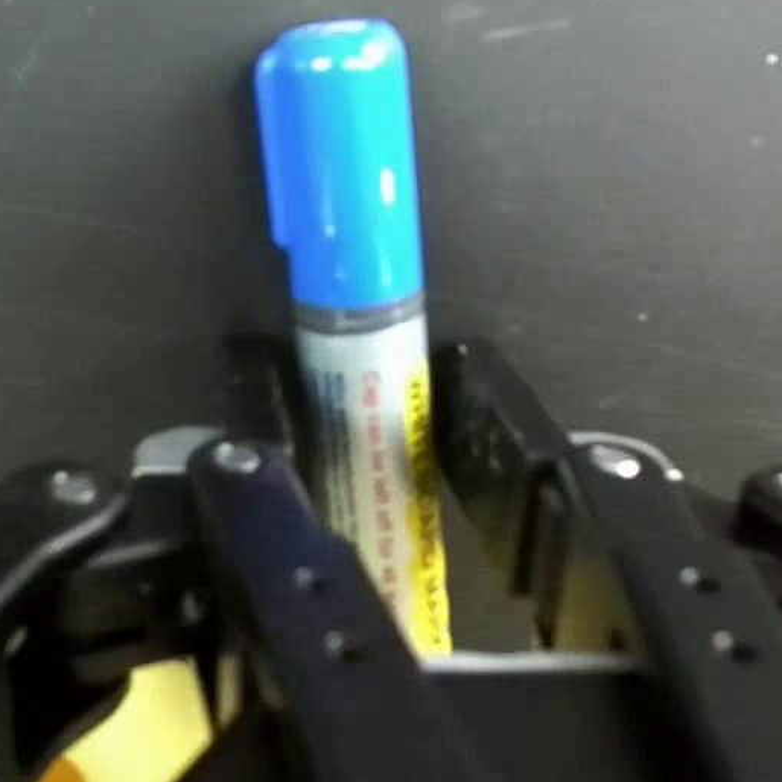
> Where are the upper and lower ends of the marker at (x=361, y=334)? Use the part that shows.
(x=317, y=23) and (x=407, y=655)
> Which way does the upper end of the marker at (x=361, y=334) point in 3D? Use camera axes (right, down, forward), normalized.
x=-0.11, y=-0.89, z=-0.44
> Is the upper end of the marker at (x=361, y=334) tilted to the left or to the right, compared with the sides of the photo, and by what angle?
To the left by 8°
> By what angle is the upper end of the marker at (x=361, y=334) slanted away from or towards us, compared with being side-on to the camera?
Towards us by 25°
